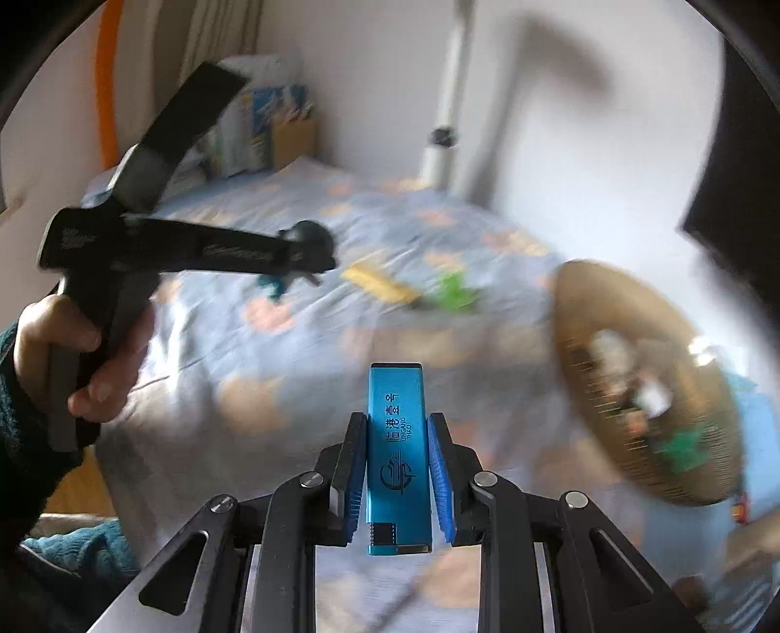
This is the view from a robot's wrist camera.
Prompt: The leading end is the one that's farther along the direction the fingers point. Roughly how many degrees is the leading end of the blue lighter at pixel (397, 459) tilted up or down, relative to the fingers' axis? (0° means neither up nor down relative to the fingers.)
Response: 43° up

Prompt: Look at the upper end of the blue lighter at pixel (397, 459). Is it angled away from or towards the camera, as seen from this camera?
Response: Away

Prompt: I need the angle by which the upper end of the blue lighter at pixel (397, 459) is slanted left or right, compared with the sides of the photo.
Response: 1° left

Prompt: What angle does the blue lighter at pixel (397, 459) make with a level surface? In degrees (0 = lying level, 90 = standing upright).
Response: 9°

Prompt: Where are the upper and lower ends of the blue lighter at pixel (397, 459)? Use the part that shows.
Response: (394, 363) and (398, 555)

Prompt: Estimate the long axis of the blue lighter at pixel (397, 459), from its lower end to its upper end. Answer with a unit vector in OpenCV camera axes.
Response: [-0.01, -0.79, 0.62]

